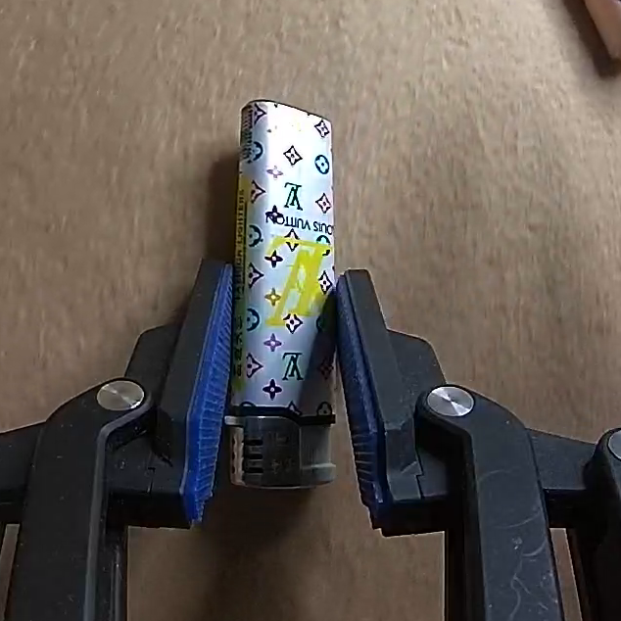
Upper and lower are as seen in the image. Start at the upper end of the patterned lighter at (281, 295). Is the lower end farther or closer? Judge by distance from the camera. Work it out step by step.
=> Ends: lower (276, 487); upper (287, 101)
Axis, upper to lower (right, down, forward): [-0.01, 0.98, -0.18]
Result: closer
